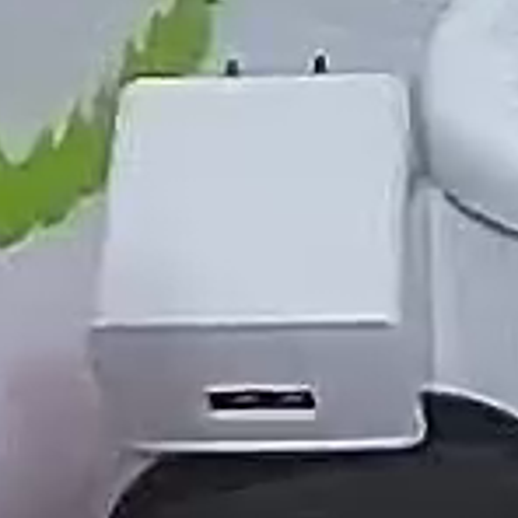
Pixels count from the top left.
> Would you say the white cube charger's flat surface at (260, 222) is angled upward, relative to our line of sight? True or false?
True.
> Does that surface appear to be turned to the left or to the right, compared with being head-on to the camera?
Left.
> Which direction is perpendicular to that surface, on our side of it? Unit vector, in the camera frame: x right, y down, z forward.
(-0.16, -0.66, -0.73)
